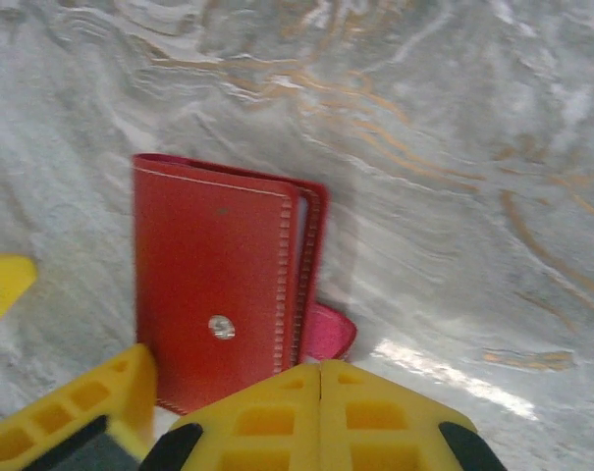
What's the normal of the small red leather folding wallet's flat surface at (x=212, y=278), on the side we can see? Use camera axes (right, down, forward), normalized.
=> [-0.44, 0.21, -0.87]
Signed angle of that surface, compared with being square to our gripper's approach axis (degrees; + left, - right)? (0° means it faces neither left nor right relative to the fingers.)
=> 24
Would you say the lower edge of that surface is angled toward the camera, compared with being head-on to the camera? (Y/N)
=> N
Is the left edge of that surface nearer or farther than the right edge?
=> farther
